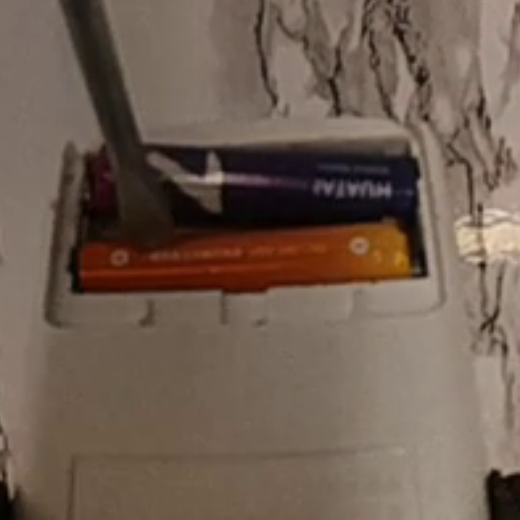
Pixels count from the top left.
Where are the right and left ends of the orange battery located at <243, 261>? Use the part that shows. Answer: <410, 247> and <77, 271>
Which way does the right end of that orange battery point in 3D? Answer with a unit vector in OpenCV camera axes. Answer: x=1.00, y=-0.07, z=-0.05
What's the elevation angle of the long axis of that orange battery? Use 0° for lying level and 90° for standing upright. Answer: 29°
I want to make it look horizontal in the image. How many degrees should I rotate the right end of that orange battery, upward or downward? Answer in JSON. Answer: {"turn": "down", "degrees": 4}
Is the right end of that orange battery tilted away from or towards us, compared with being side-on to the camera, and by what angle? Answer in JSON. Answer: {"direction": "towards", "degrees": 4}
